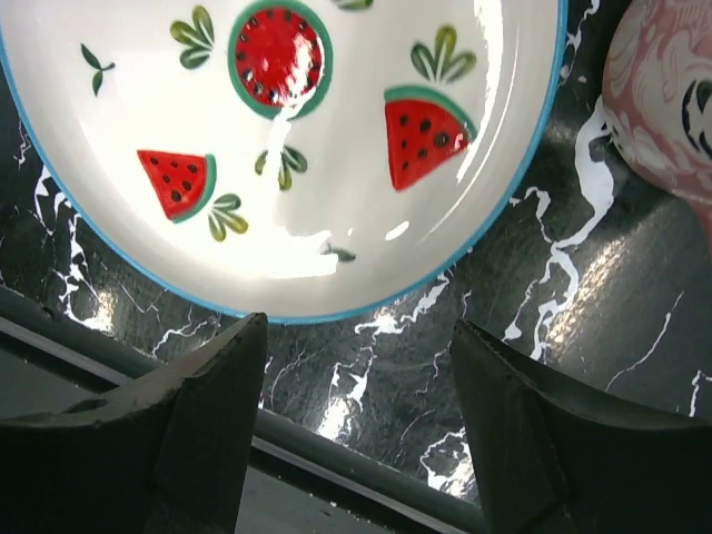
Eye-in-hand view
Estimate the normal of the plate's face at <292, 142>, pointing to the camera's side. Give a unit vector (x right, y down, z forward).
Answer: x=-0.18, y=0.32, z=-0.93
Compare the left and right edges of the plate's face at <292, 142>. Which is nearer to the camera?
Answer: the right edge
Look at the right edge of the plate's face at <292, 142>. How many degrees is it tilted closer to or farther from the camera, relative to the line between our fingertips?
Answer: 10° closer to the camera
